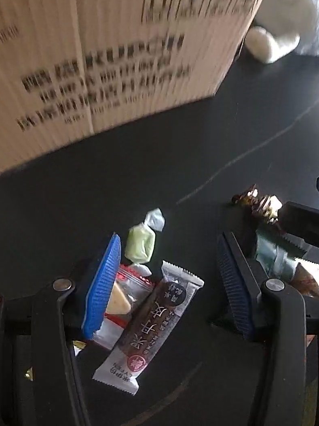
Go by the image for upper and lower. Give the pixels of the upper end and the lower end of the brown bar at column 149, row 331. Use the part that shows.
column 186, row 269 and column 109, row 389
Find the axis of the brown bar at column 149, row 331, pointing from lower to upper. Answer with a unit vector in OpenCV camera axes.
[0.51, -0.82, 0.25]
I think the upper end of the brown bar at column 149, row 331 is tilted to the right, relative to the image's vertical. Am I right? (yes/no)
Yes
